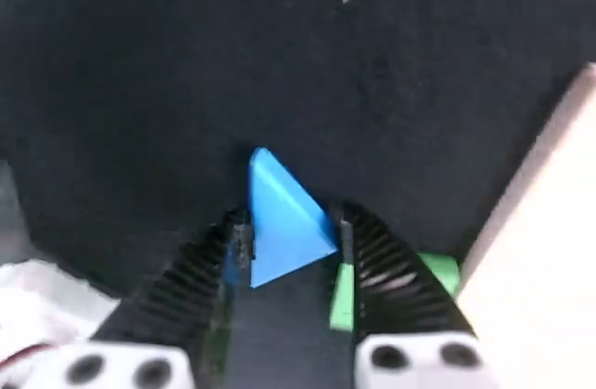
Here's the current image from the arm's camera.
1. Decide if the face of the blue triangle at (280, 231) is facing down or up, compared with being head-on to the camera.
Down.
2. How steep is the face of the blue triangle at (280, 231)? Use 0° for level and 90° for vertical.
4 deg.
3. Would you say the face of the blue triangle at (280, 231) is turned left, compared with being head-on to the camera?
Yes.
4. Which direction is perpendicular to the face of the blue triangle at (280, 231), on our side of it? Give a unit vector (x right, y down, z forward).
x=-0.16, y=0.63, z=-0.76
